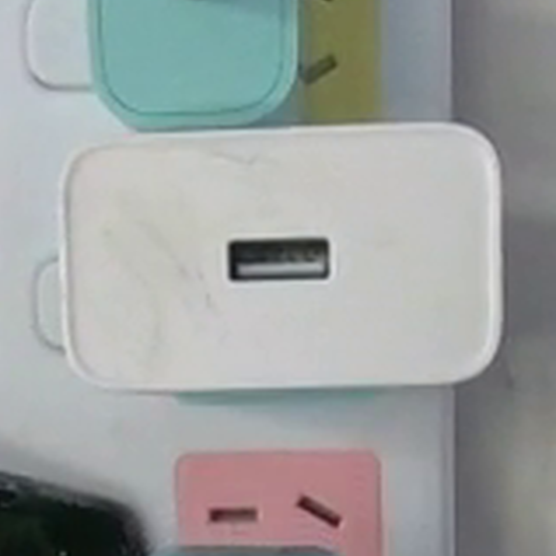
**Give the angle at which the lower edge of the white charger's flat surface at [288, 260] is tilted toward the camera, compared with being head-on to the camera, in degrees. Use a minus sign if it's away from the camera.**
4

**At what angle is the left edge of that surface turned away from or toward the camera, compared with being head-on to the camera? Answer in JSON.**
{"direction": "away", "degrees": 8}

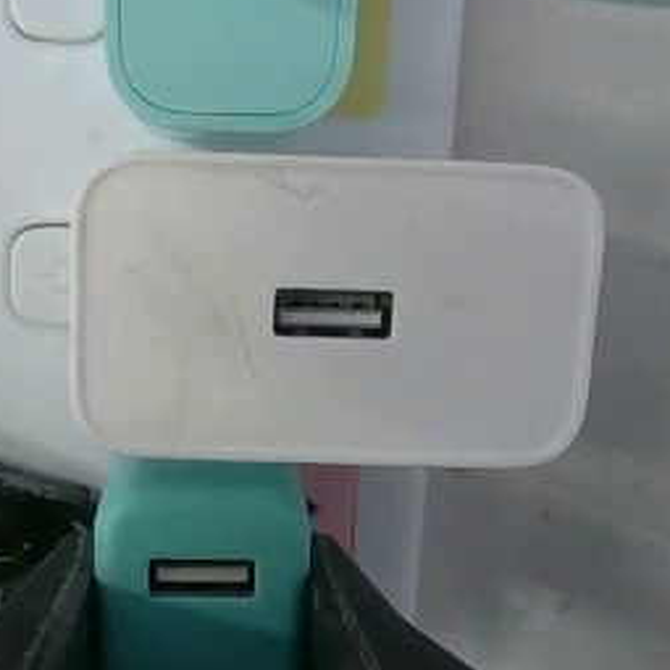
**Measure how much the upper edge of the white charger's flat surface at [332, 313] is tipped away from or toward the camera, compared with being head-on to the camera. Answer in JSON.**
{"direction": "toward", "degrees": 6}

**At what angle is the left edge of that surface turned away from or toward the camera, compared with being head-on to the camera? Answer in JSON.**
{"direction": "toward", "degrees": 3}

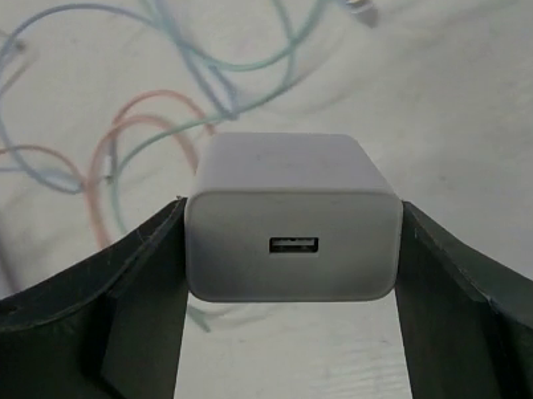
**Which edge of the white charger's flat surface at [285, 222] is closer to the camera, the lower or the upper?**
upper

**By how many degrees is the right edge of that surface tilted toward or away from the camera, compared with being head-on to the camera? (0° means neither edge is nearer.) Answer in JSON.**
{"direction": "toward", "degrees": 1}

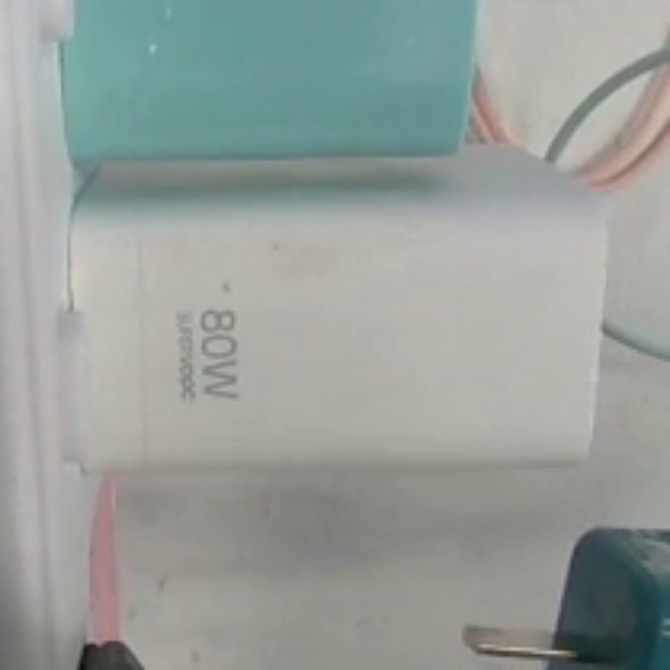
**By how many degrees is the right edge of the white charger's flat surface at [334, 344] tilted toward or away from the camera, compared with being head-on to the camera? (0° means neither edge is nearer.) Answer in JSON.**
{"direction": "away", "degrees": 15}

